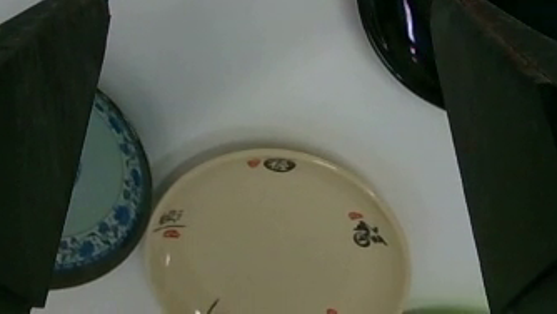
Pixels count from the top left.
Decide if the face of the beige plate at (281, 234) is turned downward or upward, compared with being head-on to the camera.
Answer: Down.
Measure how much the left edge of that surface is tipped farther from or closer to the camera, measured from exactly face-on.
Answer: 7° farther.
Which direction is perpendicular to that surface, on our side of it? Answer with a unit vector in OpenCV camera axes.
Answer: [-0.10, 0.57, -0.82]
